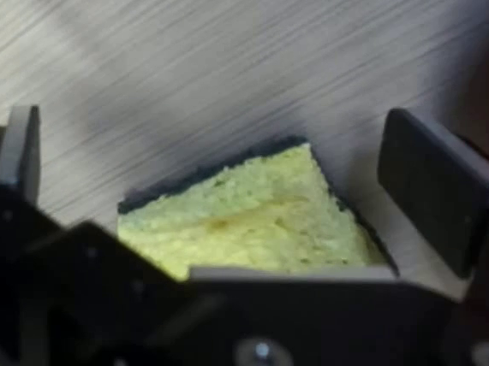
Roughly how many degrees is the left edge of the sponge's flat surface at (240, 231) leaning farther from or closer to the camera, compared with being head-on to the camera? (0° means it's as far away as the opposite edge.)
0°
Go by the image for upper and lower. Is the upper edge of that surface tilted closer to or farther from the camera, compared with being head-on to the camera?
closer
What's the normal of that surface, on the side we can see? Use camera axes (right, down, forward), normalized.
(0.02, 0.42, -0.91)
